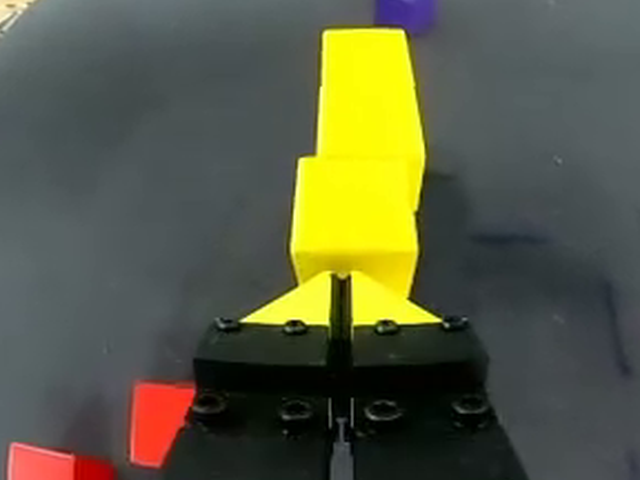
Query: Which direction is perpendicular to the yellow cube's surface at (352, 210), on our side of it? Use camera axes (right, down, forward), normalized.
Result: (-0.10, -0.56, -0.82)
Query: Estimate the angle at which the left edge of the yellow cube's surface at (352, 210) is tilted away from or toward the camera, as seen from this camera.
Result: 4° away
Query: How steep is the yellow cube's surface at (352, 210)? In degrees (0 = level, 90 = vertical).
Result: 4°
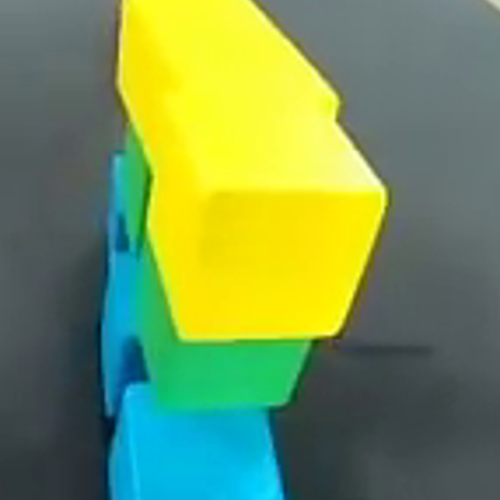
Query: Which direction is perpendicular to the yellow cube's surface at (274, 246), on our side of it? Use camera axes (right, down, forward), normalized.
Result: (0.21, 0.57, -0.79)
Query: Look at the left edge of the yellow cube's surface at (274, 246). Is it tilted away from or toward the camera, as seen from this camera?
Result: toward
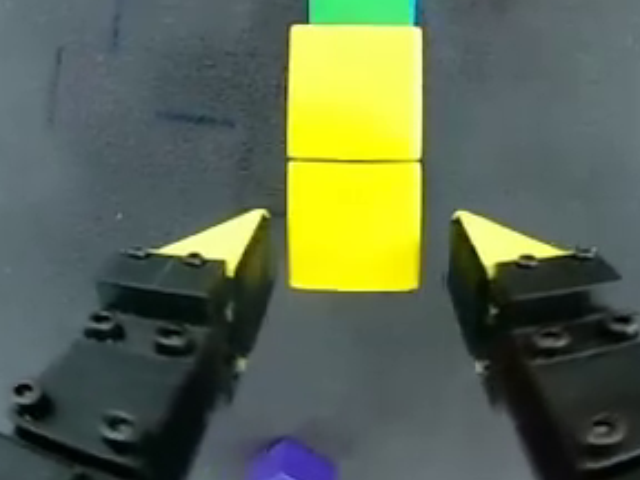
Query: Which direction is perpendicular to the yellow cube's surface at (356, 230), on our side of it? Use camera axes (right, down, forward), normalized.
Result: (-0.07, 0.35, -0.93)
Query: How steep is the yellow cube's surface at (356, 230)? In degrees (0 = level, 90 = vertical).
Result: 6°
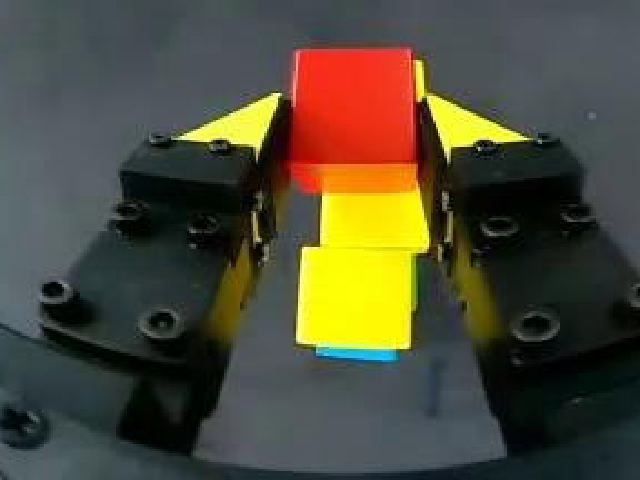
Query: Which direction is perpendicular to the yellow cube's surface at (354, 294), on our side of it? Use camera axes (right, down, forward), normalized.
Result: (-0.18, -0.10, -0.98)
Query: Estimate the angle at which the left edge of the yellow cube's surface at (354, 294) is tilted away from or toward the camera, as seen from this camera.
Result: 6° away
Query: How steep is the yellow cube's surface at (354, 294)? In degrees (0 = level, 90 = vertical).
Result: 0°
